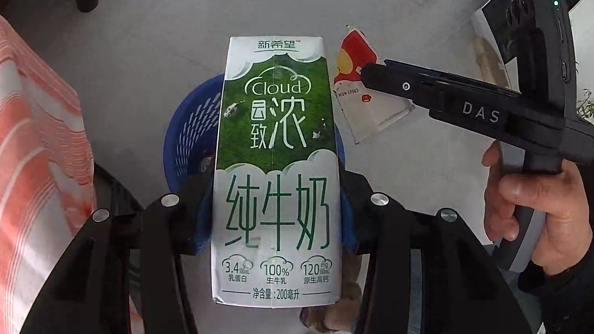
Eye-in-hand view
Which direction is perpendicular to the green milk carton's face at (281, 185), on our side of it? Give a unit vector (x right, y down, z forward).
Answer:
x=0.03, y=-0.17, z=-0.98
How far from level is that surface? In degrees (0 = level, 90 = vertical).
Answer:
20°
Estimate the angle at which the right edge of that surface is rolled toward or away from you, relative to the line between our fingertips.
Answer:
toward me by 4°
